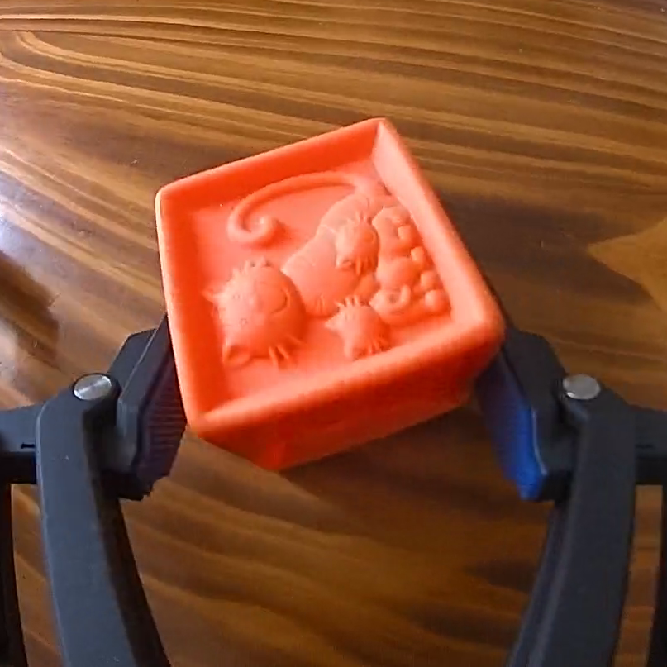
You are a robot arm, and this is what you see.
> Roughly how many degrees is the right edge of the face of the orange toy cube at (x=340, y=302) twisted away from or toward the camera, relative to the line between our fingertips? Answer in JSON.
{"direction": "toward", "degrees": 5}
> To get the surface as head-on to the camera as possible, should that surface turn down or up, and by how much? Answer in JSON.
{"turn": "down", "degrees": 24}
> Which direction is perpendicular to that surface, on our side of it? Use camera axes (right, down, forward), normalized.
x=-0.08, y=-0.35, z=-0.93
